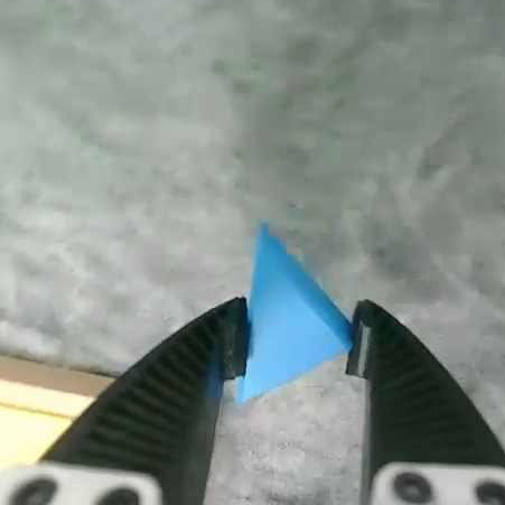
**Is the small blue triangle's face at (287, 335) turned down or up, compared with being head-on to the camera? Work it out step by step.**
Normal (right, down, forward): x=-0.32, y=0.24, z=-0.92
Result: down

